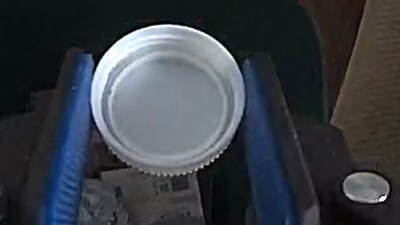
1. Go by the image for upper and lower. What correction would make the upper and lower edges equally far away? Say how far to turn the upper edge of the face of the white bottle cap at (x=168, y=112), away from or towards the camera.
Turn it towards the camera by 26°.
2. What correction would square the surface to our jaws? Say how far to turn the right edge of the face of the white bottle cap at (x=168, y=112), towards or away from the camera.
Turn it towards the camera by 7°.
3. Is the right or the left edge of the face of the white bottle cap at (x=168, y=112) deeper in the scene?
Right.
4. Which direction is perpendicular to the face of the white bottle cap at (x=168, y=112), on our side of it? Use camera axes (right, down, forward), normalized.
[0.18, -0.43, -0.88]
